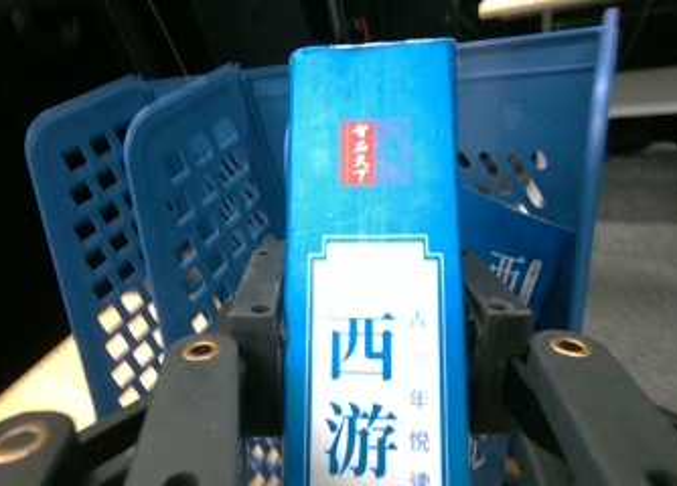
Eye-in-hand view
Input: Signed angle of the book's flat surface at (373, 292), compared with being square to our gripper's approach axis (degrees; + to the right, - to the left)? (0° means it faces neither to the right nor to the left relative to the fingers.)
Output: -7
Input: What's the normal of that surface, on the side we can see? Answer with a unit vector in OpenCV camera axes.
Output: x=-0.07, y=-0.13, z=-0.99
